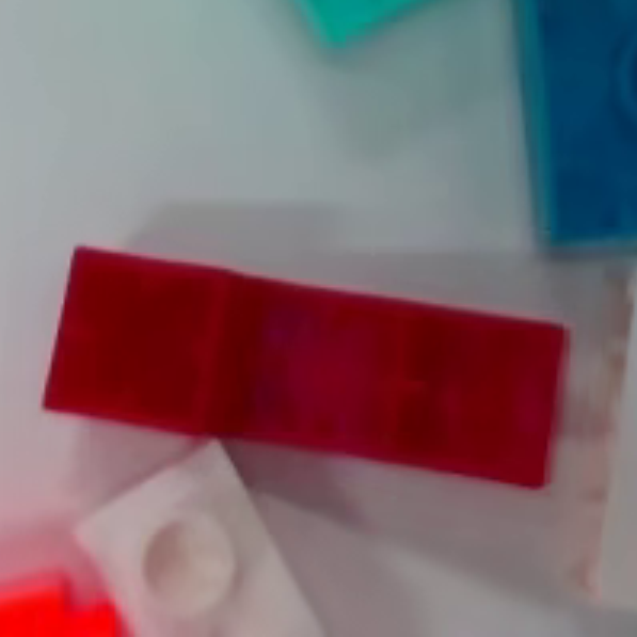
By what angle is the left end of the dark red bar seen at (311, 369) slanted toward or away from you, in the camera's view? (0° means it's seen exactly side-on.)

toward by 5°

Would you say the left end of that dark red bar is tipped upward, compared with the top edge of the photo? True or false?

true

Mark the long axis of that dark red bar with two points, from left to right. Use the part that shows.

(57, 320) and (562, 418)

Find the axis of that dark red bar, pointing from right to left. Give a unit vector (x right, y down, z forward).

x=-0.98, y=-0.20, z=-0.08

